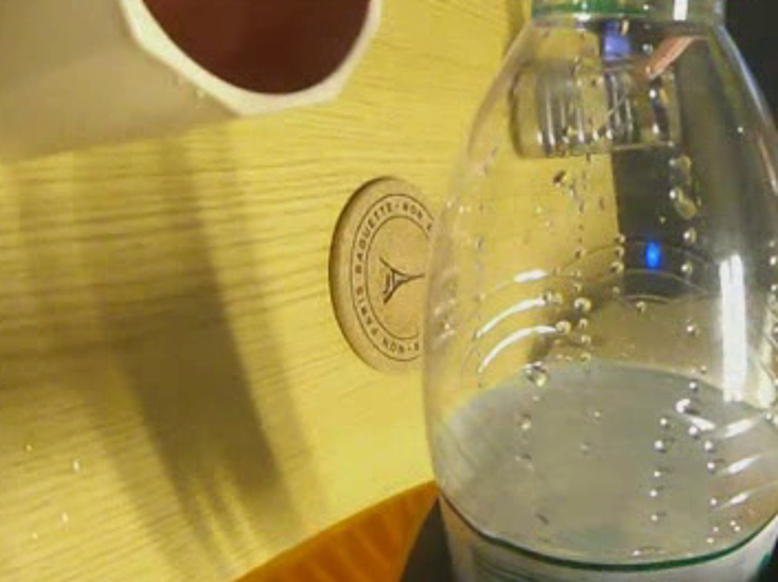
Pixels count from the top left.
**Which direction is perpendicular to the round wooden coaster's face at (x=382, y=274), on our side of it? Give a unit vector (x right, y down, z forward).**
x=0.81, y=-0.09, z=-0.58

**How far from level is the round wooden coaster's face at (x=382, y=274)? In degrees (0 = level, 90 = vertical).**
1°

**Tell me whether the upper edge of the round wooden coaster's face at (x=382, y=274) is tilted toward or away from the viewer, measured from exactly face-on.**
away from the viewer

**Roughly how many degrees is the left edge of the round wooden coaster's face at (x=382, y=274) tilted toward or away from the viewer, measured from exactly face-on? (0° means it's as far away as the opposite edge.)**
toward the viewer by 54°

